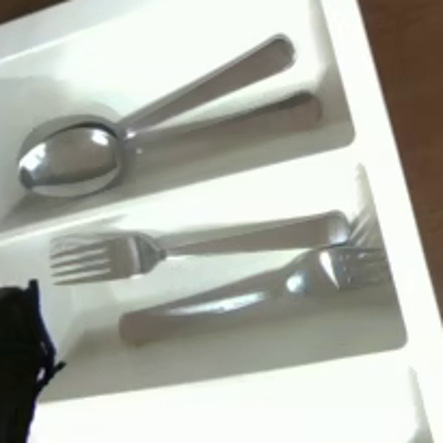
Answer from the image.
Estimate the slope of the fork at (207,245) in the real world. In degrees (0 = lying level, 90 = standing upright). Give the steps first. Ends: left (51,265); right (349,227)
Axis, right to left (right, down, forward): (-0.88, 0.10, 0.45)
Up: (-0.48, 0.20, -0.85)
Result: 3°.
